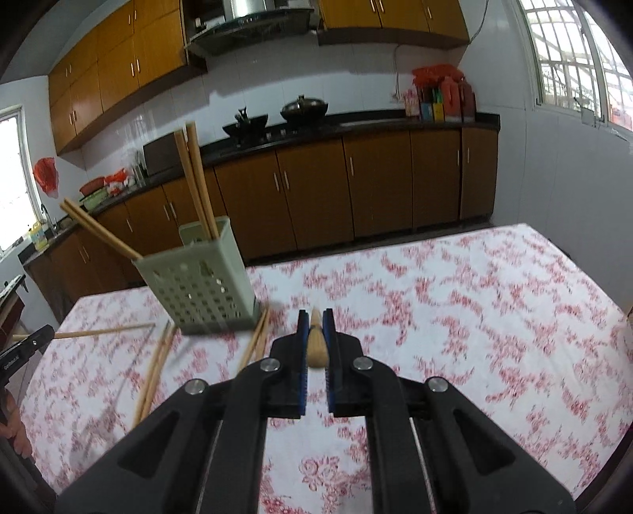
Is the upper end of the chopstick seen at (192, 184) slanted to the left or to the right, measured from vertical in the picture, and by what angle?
15 degrees to the left.
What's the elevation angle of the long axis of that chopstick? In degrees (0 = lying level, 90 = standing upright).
64 degrees.
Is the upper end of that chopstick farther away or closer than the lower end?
Closer.
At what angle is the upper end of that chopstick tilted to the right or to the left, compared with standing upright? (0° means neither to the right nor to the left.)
2 degrees to the right.
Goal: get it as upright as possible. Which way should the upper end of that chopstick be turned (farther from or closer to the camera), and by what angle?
Turn it 26 degrees farther from the camera.
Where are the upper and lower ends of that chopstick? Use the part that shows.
(179, 129) and (209, 239)
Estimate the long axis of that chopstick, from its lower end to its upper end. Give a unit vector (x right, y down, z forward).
[0.11, -0.59, -0.80]
